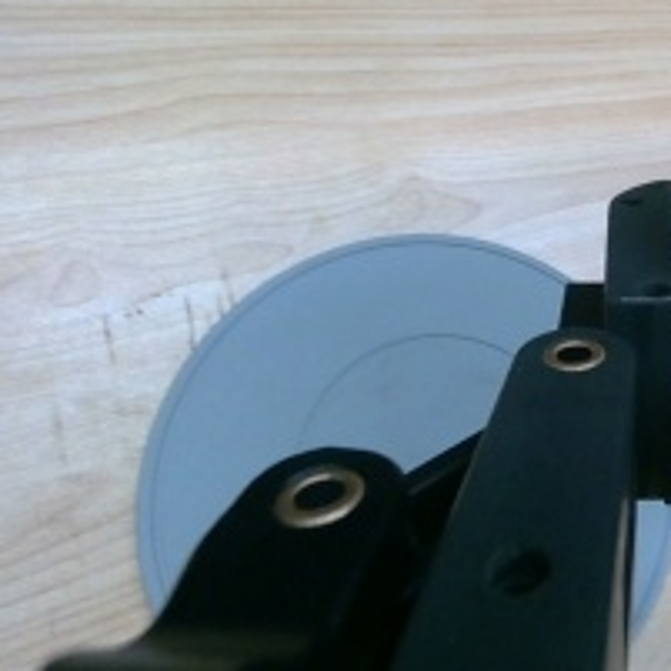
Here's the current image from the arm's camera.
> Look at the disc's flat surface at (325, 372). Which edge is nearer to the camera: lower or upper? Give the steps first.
Normal (right, down, forward): [0.01, -0.36, -0.93]
Result: The lower edge.
